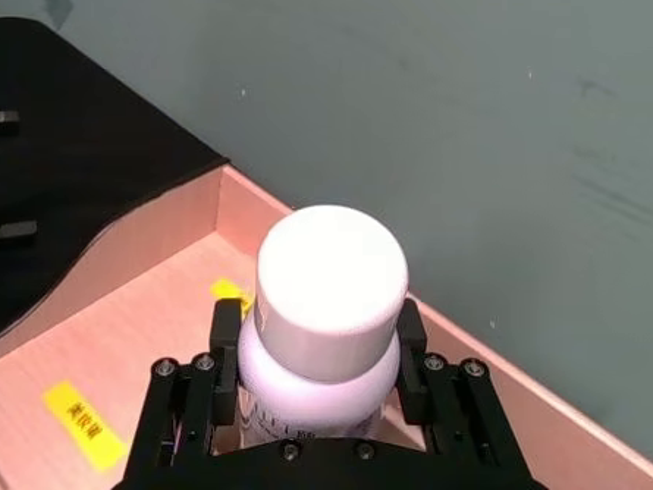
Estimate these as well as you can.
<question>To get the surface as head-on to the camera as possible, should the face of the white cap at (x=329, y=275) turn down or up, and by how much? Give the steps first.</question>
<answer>Normal (right, down, forward): x=0.05, y=-0.67, z=-0.74
Result: Turn it down by 39 degrees</answer>
